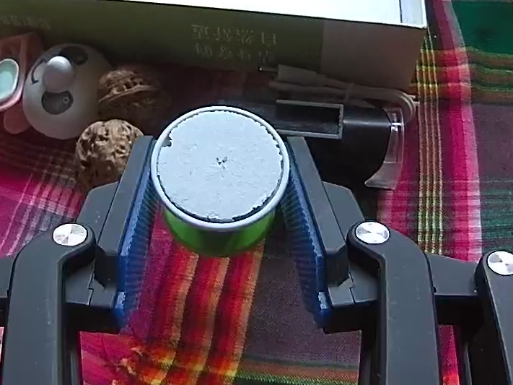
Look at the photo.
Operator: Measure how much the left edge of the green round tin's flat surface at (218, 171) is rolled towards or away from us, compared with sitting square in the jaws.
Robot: 4 degrees away from us.
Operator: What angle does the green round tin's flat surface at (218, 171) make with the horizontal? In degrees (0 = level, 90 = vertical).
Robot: 8 degrees.
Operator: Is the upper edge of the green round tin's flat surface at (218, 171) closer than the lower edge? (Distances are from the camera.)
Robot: No.
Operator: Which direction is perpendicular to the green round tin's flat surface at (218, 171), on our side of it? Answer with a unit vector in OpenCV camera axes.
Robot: x=0.02, y=-0.31, z=-0.95
